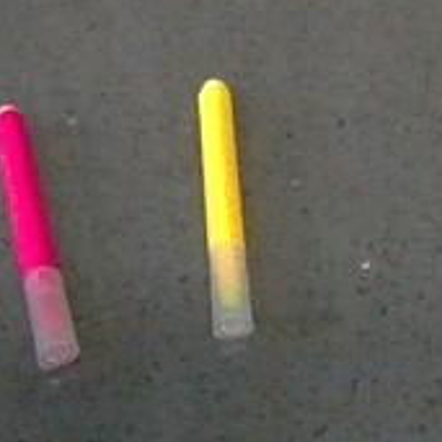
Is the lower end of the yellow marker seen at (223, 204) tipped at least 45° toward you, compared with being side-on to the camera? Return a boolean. false
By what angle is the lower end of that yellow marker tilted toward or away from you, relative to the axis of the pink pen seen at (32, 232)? 3° away
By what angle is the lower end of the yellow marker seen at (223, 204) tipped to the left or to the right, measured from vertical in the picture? 5° right
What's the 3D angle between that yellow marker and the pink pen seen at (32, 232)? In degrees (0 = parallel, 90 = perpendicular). 15°
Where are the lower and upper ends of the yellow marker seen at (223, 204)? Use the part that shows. (234, 337) and (213, 80)
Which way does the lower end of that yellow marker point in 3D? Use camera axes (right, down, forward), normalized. x=0.07, y=0.86, z=-0.51
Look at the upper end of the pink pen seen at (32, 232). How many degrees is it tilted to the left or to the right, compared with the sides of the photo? 12° left
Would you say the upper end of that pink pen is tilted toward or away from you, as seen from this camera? away
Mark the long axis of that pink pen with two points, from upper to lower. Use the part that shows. (5, 106) and (60, 366)
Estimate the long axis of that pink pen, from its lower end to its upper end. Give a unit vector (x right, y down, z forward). x=-0.32, y=-0.77, z=0.56
